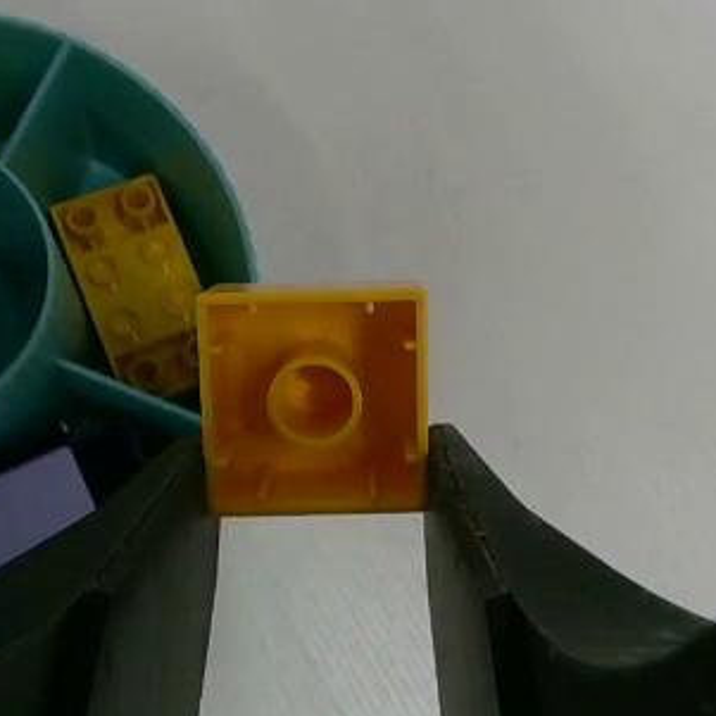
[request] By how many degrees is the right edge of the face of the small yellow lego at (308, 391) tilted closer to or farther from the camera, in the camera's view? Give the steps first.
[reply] Normal (right, down, forward): x=-0.05, y=-0.11, z=-0.99
Result: 6° closer.
